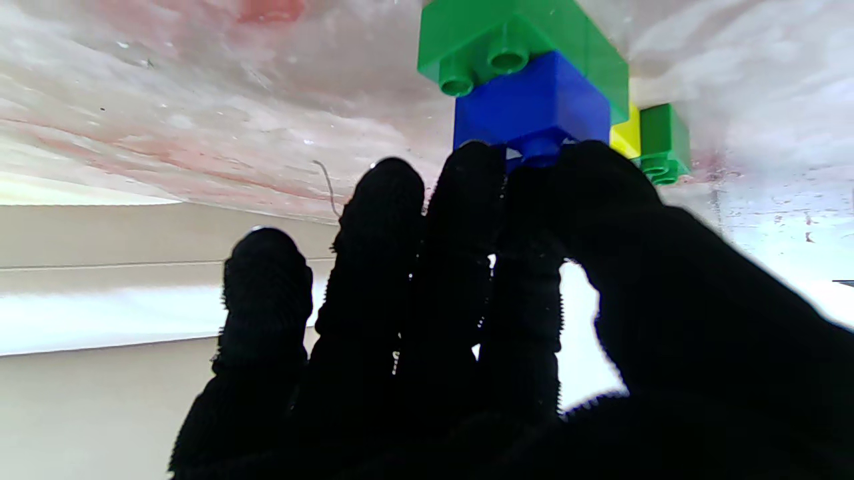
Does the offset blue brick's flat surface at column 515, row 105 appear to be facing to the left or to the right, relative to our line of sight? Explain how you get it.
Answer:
Normal (right, down, forward): x=-0.63, y=-0.11, z=-0.77
Result: Left.
